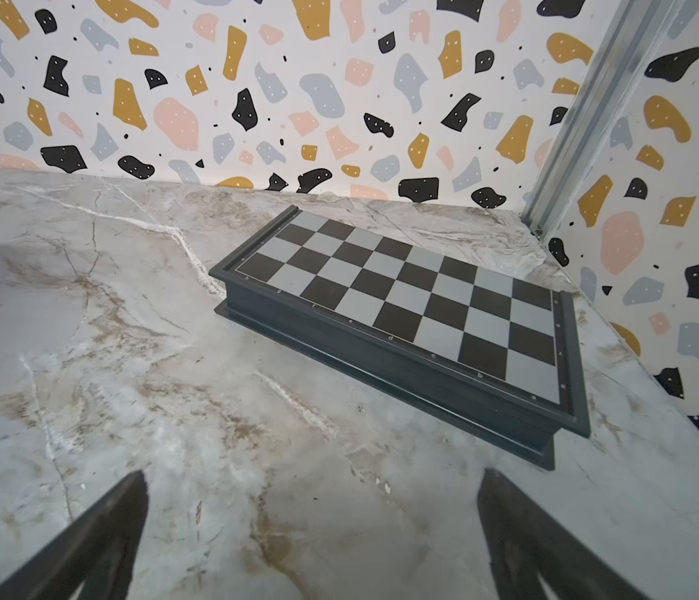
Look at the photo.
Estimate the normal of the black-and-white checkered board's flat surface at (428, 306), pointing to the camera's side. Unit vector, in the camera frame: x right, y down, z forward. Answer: x=0.13, y=-0.76, z=-0.64
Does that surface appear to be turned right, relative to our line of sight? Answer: yes
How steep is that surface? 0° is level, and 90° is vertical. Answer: 0 deg
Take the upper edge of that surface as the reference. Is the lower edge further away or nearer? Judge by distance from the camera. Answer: nearer
